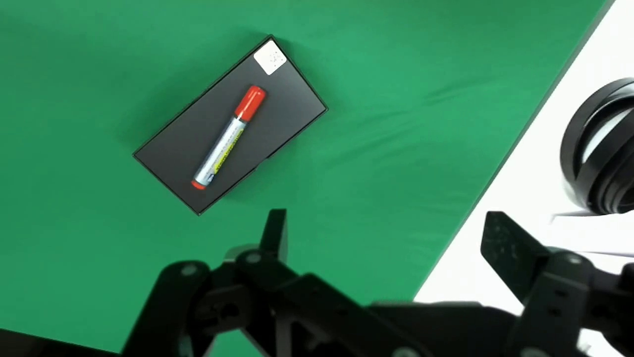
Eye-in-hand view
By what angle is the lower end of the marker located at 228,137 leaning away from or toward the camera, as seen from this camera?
15° away

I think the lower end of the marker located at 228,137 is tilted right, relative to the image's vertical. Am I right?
Nope

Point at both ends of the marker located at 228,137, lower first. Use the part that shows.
196,188 and 260,87

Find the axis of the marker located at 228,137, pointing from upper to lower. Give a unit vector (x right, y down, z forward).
x=-0.57, y=0.80, z=0.21

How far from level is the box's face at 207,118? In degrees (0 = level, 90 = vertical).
4°

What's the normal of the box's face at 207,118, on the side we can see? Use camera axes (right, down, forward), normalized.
x=0.11, y=0.30, z=-0.95

